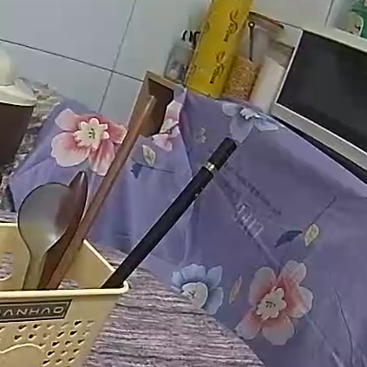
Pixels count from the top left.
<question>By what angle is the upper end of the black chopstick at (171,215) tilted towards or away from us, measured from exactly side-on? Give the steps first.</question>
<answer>Ends: upper (234,139); lower (107,290)
Axis, lower to upper (right, down, forward): x=0.64, y=-0.76, z=0.13
Result: 4 degrees away</answer>
